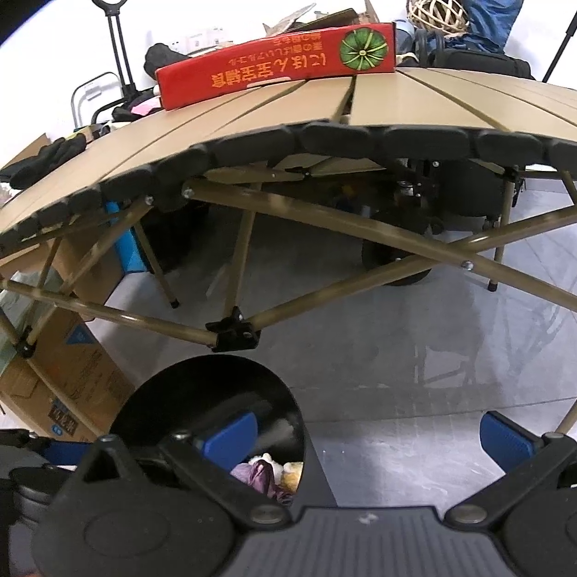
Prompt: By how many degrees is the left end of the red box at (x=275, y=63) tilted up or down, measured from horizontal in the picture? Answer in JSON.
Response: {"direction": "down", "degrees": 9}

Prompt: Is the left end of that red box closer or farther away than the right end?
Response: Farther away

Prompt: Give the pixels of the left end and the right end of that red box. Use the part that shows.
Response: (x=159, y=92) and (x=395, y=55)

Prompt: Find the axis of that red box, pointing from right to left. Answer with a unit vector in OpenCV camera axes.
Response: x=-0.97, y=0.02, z=0.26

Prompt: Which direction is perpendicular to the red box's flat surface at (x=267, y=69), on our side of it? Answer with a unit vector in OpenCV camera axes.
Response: x=-0.18, y=0.69, z=-0.70

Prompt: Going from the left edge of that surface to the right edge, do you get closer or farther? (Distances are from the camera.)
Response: Closer

